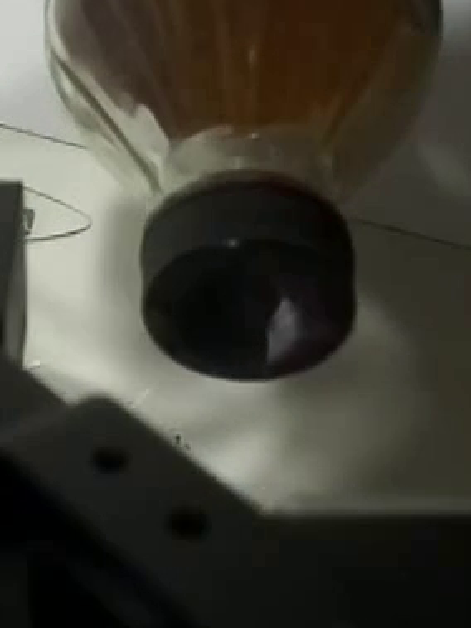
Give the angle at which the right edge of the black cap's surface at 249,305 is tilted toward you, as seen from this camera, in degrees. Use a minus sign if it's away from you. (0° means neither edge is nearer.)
-3
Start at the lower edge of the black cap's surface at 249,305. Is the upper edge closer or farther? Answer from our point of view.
closer
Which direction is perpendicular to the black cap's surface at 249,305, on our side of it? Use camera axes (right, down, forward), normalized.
x=0.03, y=0.70, z=-0.72
